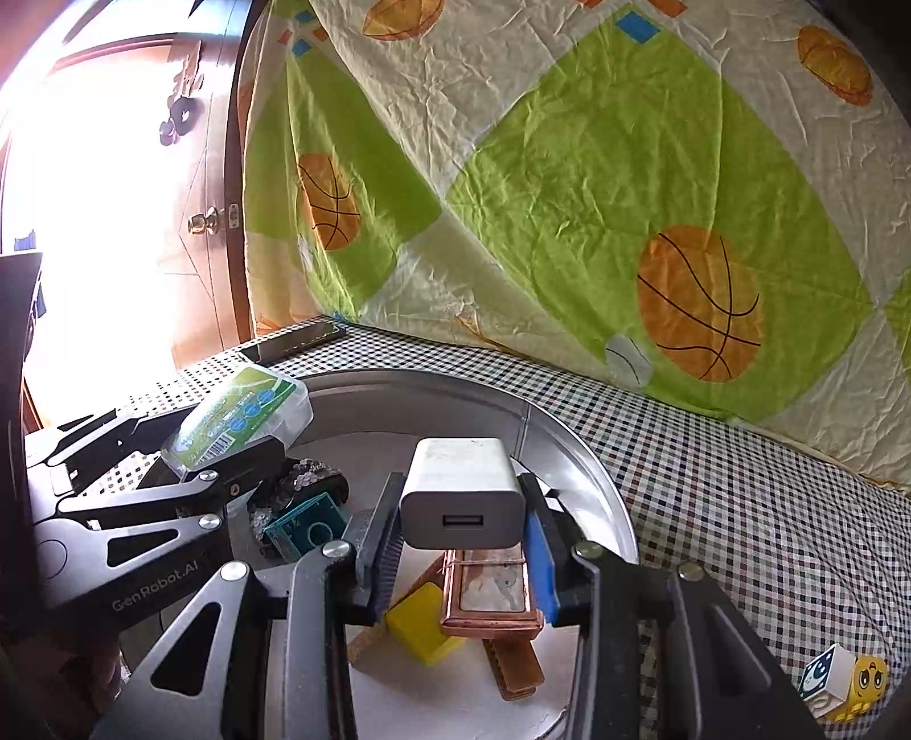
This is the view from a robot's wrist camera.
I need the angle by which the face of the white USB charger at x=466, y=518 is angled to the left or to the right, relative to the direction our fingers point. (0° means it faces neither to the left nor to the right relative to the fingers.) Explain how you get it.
Normal (right, down, forward): x=-0.02, y=0.10, z=-0.99
Fingers: x=0.01, y=-0.19, z=0.98
Result: 0°

